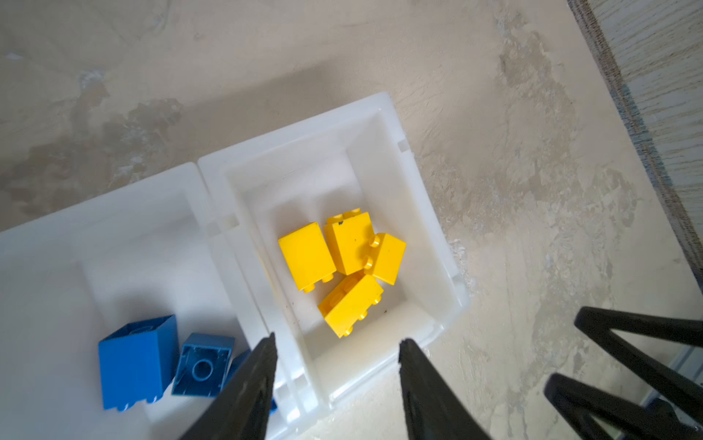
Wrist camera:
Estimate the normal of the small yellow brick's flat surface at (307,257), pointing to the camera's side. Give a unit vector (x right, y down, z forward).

[0.30, -0.02, -0.95]

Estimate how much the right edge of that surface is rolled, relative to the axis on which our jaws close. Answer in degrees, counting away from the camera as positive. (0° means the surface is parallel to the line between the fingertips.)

14

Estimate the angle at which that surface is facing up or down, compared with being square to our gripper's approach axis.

Up by 29°.

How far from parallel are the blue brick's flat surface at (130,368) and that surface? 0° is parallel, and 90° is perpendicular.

2°.

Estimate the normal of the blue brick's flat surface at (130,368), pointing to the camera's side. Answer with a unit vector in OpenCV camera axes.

[0.27, -0.03, -0.96]

